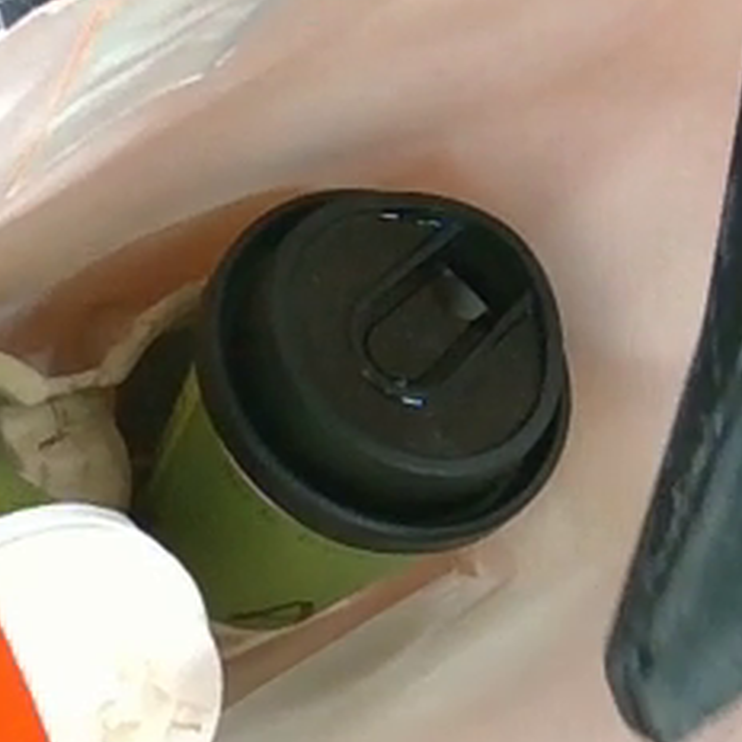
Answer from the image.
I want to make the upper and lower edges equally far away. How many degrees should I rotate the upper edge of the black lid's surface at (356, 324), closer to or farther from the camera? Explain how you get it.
Normal (right, down, forward): (0.38, -0.27, -0.89)
Result: Turn it closer to the camera by 19 degrees
